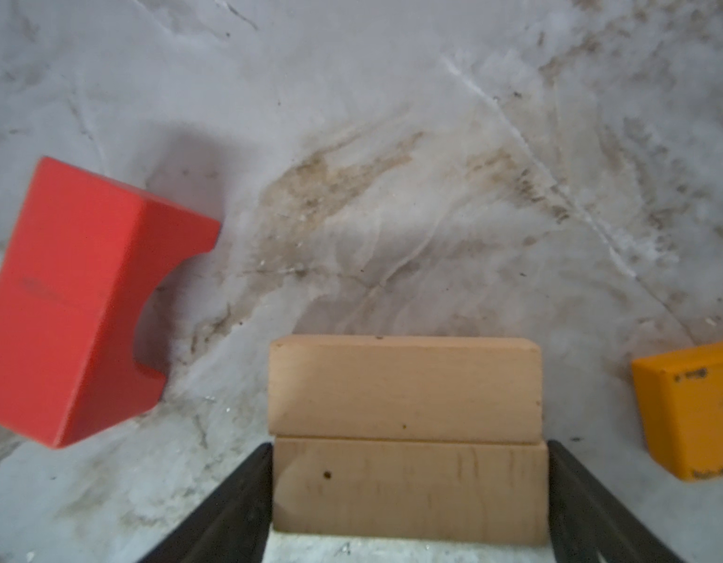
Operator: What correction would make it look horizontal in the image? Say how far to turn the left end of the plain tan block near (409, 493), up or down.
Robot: Turn it down by 2°
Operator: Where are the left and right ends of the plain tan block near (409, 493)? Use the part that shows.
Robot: (265, 487) and (554, 498)
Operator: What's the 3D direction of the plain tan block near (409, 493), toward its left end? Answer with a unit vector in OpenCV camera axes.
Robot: [-0.98, -0.01, 0.19]
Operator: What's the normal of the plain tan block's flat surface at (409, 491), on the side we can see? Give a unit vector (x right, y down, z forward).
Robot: [-0.20, -0.01, -0.98]
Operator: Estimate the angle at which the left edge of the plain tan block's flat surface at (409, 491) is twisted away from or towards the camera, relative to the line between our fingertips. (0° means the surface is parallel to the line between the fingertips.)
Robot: Away by 3°
